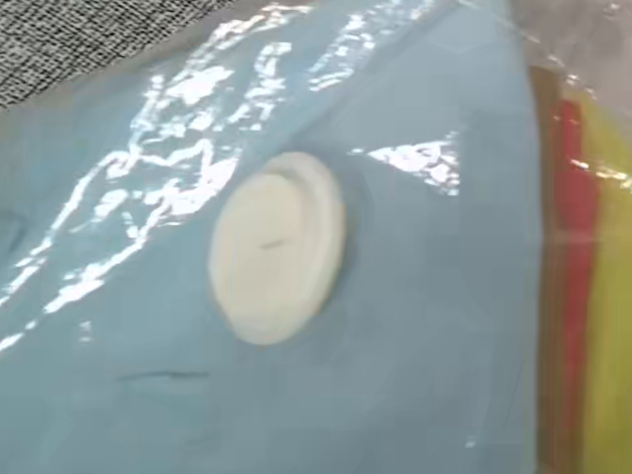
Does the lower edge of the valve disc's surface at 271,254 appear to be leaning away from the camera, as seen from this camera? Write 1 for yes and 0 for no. 0
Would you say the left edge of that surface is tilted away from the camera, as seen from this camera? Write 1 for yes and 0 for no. 1
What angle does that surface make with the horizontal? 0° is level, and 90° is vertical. 8°
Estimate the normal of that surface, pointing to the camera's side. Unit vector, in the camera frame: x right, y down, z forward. (-0.65, -0.18, -0.74)
